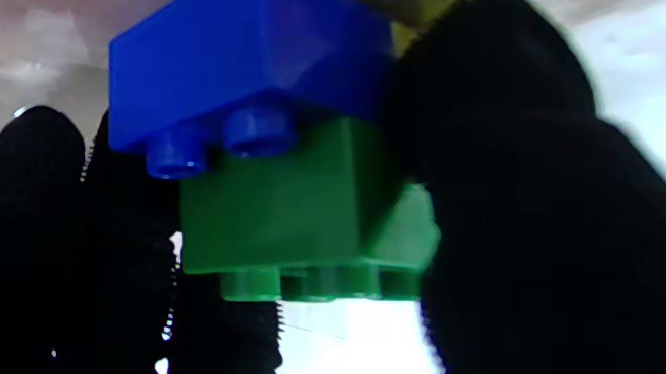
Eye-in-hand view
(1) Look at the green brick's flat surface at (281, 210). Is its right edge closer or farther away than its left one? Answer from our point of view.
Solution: Closer.
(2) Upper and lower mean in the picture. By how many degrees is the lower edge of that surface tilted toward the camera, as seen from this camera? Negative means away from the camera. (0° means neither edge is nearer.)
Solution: 8
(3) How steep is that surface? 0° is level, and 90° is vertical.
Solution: 88°.
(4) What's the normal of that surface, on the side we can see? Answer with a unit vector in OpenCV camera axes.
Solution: [-0.44, -0.15, -0.89]
